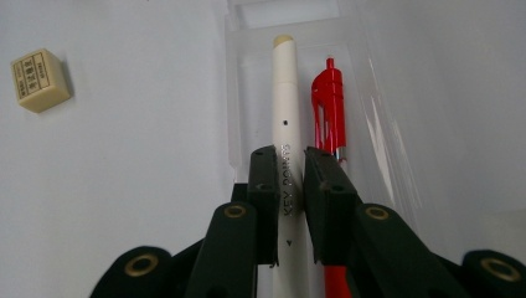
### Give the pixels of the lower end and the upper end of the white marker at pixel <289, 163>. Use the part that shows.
<294, 297> and <283, 35>

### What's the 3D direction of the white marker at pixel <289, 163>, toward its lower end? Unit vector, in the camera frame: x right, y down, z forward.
[0.01, 0.96, -0.28]

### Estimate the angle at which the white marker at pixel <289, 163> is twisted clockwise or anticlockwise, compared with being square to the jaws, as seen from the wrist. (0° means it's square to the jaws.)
anticlockwise by 1 degree

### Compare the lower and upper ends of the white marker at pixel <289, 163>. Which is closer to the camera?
the lower end

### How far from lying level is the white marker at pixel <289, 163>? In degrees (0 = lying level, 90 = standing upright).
4 degrees

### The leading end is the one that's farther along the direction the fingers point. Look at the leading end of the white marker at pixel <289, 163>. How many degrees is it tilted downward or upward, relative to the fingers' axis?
upward by 56 degrees

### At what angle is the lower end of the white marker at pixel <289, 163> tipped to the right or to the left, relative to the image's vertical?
to the right by 2 degrees

